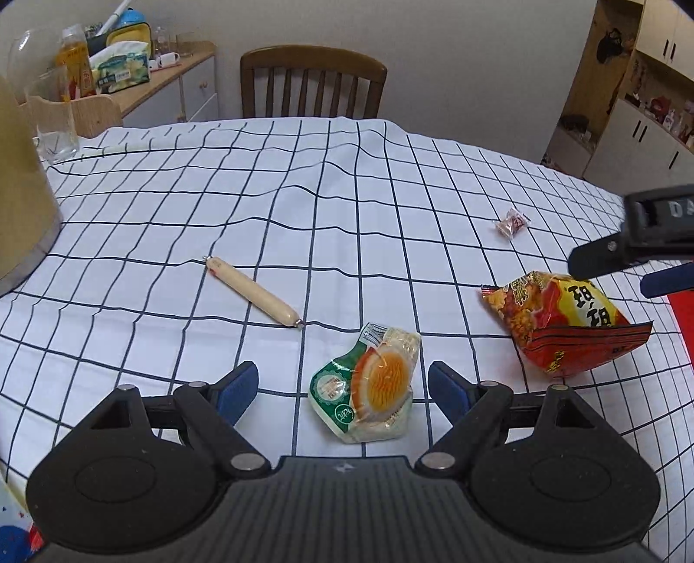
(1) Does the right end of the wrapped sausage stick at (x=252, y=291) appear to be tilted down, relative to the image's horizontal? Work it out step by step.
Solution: Ends: right (x=301, y=326); left (x=204, y=256)
Result: Yes.
